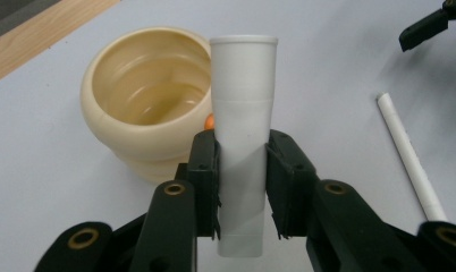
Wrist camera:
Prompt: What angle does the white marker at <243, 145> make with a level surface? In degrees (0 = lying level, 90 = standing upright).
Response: 39°

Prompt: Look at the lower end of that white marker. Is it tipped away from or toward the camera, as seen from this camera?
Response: Away from the camera

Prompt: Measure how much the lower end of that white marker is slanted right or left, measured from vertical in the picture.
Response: 0°

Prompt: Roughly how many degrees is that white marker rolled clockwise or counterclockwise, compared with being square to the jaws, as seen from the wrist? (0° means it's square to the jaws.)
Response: Counterclockwise by 1°

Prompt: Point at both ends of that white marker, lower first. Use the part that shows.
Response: <242, 257> and <244, 35>

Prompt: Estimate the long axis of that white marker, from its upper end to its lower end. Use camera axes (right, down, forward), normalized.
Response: (0.01, 0.97, 0.24)

